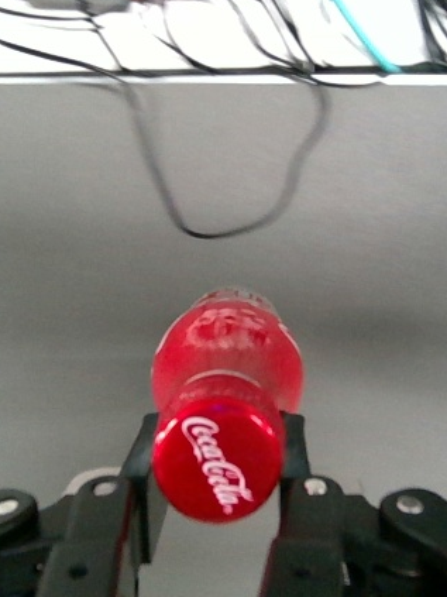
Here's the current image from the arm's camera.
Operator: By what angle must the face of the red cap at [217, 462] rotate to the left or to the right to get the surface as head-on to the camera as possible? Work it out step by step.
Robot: Normal (right, down, forward): x=-0.10, y=0.12, z=-0.99
Result: Turn it 6 degrees right
